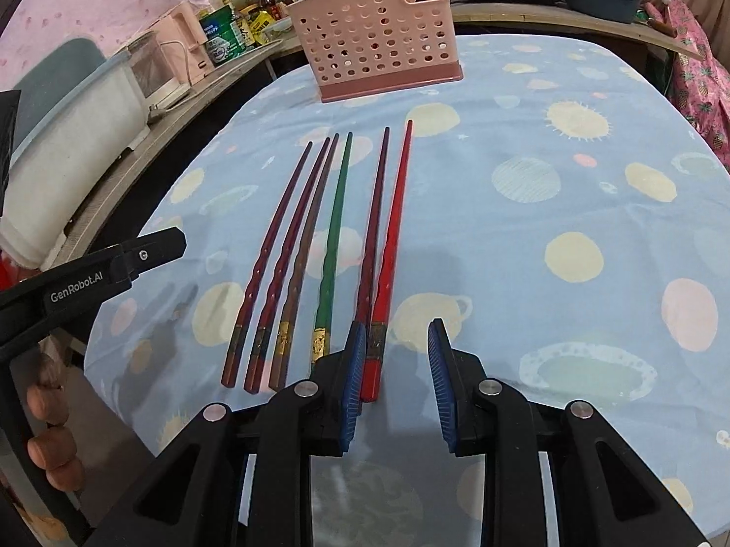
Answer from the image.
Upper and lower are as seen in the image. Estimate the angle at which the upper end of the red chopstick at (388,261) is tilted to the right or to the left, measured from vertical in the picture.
9° right
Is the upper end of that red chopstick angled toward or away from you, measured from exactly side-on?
Away
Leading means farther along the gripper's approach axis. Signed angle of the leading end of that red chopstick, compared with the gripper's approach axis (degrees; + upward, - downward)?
39
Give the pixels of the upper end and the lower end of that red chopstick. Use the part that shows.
(410,120) and (368,402)
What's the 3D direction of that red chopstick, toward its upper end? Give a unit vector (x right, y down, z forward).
(0.16, -0.83, 0.53)
